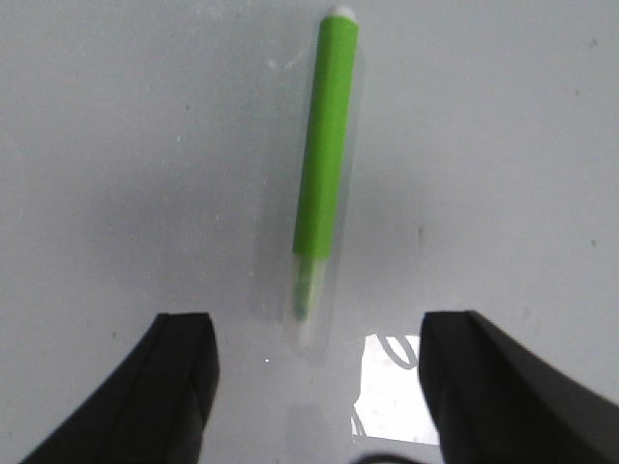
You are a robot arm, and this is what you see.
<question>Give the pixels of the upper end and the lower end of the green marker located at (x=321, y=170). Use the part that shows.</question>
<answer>(x=341, y=6) and (x=303, y=321)</answer>
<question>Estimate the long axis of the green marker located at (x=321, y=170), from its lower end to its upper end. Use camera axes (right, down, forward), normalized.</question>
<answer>(0.12, -0.99, -0.10)</answer>
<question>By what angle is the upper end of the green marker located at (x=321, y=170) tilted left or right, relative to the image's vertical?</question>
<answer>7 deg right</answer>
